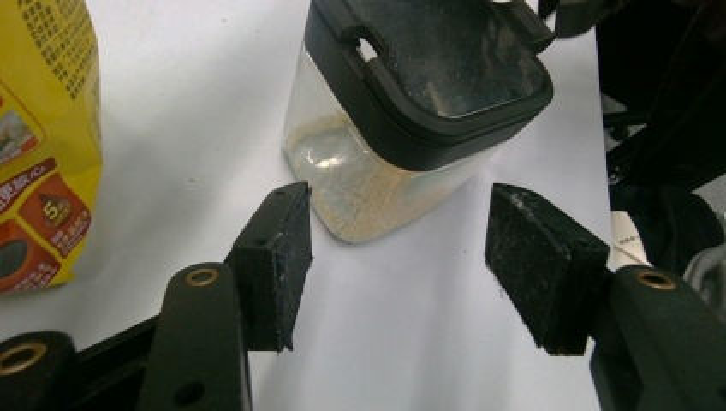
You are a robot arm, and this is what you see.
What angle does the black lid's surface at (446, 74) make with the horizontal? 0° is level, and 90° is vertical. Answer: 2 deg
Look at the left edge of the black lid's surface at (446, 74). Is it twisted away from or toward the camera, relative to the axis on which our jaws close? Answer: toward
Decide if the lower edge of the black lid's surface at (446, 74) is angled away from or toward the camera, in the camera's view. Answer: toward
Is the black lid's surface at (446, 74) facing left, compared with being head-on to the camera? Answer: nope
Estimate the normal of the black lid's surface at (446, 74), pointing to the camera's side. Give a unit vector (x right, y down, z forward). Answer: [0.31, -0.42, -0.85]
